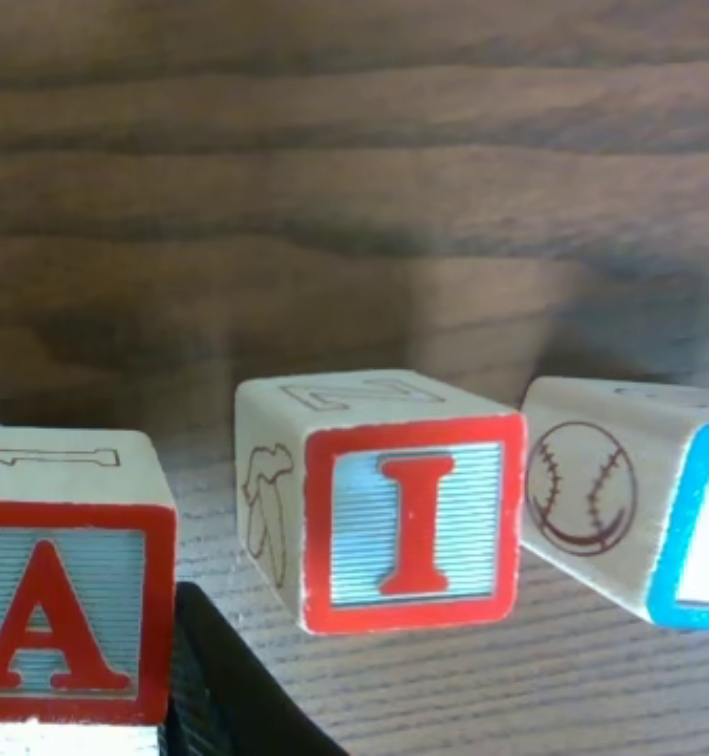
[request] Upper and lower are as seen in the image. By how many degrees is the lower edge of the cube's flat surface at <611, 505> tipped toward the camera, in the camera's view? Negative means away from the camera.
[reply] 3
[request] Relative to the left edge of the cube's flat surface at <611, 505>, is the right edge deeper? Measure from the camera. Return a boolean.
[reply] False
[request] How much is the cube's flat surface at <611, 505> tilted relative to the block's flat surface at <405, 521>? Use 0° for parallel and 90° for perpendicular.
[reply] 90 degrees
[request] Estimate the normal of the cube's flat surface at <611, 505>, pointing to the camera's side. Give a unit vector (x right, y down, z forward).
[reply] (-0.89, -0.09, -0.44)
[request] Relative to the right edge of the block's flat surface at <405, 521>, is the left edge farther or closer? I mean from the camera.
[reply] Closer
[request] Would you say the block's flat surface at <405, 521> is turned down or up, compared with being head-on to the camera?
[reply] Down
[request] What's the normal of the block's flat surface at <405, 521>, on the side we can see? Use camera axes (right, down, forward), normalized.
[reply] (0.42, 0.19, -0.89)
